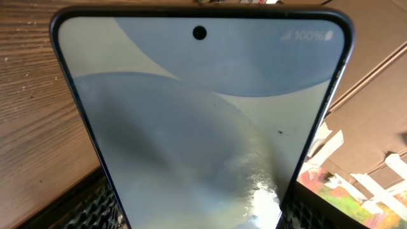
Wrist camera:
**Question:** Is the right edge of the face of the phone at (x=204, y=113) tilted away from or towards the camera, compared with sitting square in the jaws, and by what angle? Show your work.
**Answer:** Normal (right, down, forward): (-0.02, 0.54, -0.84)
Line between the fingertips: (1.00, 0.01, 0.00)
Result: towards the camera by 1°

